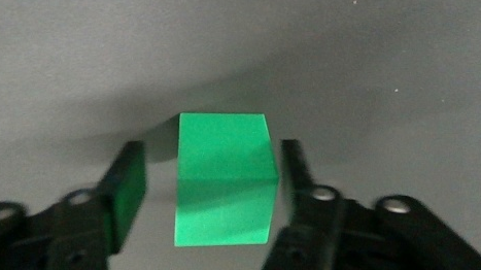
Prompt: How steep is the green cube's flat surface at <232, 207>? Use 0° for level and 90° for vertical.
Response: 3 degrees

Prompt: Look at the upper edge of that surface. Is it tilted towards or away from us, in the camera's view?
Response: Towards us

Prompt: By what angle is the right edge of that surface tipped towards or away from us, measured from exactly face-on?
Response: 6 degrees away from us

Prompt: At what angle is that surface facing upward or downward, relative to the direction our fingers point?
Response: 17 degrees downward

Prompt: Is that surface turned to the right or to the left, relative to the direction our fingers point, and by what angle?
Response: 5 degrees to the right

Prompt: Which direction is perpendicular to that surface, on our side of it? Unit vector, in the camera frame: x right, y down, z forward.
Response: x=0.09, y=0.60, z=-0.80

